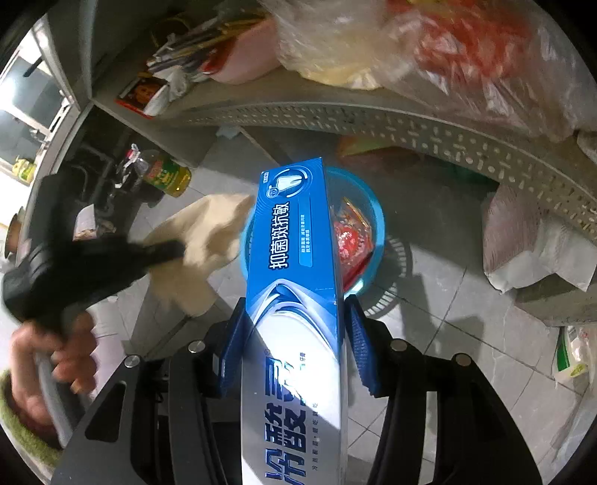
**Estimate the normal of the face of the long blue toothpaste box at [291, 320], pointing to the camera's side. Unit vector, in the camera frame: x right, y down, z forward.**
x=-0.28, y=-0.50, z=-0.82

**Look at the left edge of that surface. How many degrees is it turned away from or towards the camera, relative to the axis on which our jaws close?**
away by 17°

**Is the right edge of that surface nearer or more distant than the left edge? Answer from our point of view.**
nearer

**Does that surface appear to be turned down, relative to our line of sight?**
no

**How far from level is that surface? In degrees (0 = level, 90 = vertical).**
16°

